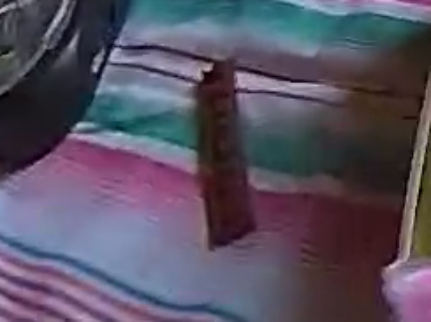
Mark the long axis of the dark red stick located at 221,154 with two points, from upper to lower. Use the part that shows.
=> 213,62 and 233,246
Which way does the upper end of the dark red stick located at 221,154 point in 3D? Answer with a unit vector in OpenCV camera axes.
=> [-0.06, -0.71, 0.71]
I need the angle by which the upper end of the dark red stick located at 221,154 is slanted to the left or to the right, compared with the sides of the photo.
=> 6 degrees to the left
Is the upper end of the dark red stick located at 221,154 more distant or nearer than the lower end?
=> more distant
